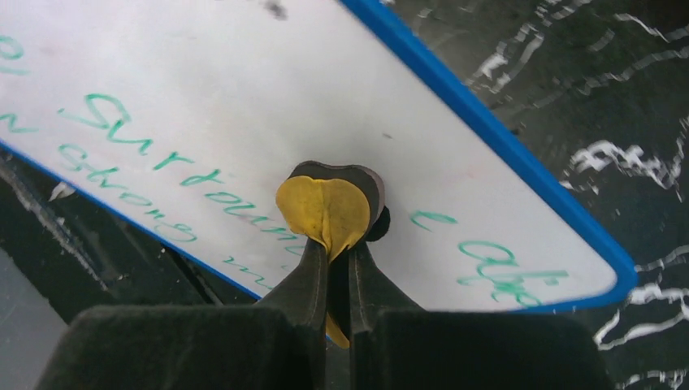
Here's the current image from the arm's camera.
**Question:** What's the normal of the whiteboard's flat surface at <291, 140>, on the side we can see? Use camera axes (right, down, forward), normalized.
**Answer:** (-0.30, 0.71, -0.63)

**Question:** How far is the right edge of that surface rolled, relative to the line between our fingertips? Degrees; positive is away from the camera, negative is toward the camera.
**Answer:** -18

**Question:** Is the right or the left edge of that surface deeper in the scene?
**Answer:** Left

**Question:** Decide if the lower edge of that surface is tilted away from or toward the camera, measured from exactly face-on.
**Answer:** Away

